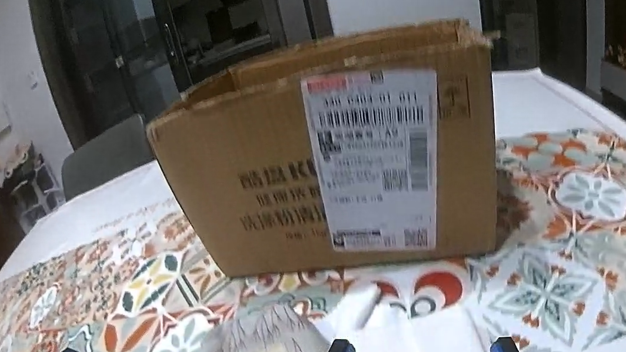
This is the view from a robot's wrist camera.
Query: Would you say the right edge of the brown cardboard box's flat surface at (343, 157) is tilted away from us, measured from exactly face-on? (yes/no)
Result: No.
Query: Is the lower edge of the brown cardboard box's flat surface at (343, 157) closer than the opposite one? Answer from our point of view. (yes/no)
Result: No.
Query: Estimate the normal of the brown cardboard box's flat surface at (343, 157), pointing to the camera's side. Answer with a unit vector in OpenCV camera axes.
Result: [-0.23, 0.52, -0.82]
